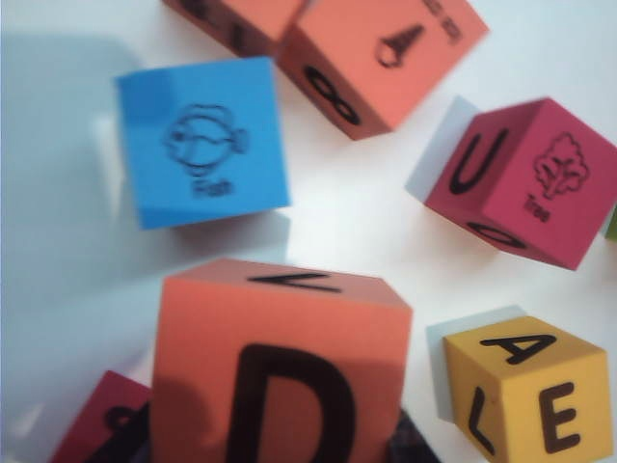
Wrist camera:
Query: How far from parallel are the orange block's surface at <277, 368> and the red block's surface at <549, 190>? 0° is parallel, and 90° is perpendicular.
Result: 11°
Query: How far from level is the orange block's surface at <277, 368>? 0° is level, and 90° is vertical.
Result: 11°
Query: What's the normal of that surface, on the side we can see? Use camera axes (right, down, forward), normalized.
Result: [0.01, 0.04, -1.00]
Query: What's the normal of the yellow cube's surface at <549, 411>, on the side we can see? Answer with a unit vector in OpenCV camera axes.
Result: [0.18, 0.13, -0.97]
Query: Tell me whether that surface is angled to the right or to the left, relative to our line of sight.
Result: right
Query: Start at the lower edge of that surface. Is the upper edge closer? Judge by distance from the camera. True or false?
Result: true
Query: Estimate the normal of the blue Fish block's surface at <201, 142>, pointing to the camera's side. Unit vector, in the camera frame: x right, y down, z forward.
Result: [0.17, 0.13, -0.98]
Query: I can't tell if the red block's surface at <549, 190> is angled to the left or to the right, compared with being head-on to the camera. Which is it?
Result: right
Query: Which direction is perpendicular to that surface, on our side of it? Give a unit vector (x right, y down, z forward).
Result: [0.17, 0.13, -0.98]
